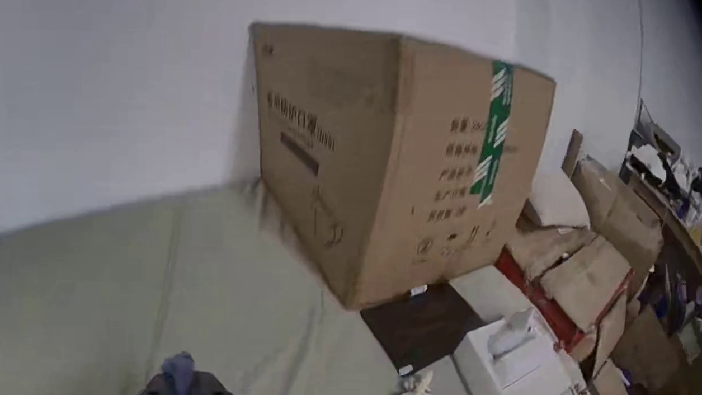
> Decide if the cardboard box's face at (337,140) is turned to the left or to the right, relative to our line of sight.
To the left.
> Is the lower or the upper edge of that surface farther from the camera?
The lower edge.
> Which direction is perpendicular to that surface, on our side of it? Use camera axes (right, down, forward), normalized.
[-0.84, 0.13, -0.53]
